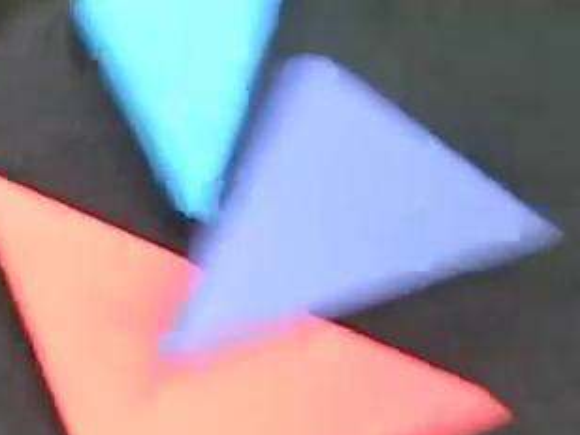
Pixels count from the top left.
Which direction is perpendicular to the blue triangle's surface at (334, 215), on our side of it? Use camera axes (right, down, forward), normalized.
(0.41, 0.07, -0.91)
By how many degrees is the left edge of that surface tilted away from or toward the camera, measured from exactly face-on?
toward by 27 deg
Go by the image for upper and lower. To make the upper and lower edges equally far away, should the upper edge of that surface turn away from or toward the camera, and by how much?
turn it away from the camera by 5 deg
